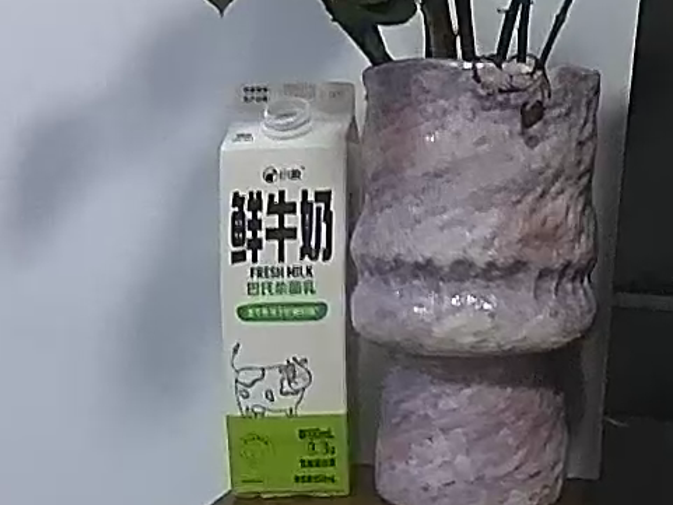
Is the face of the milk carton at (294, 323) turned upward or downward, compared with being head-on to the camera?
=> downward
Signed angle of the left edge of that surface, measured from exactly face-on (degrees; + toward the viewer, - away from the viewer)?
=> -11
